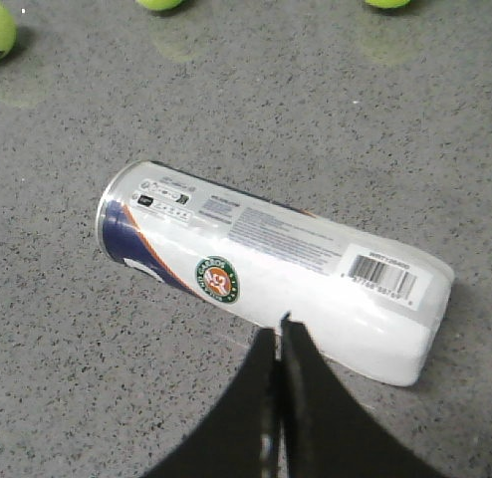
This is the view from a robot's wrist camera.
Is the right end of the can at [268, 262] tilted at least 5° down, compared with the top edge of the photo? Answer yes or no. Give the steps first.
Ends: right [437, 330]; left [102, 196]
Result: yes
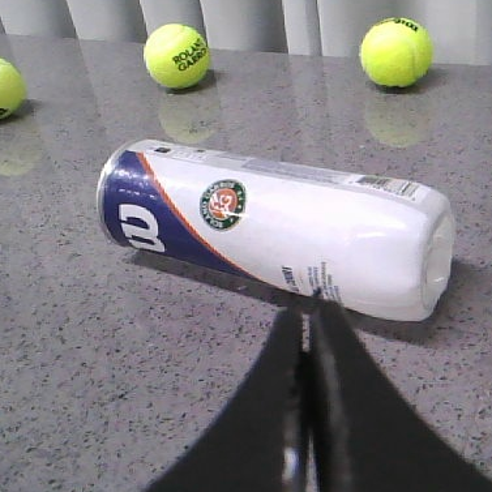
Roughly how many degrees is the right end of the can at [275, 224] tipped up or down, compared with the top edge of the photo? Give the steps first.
Ends: right [451, 263]; left [98, 184]
Result: 13° down
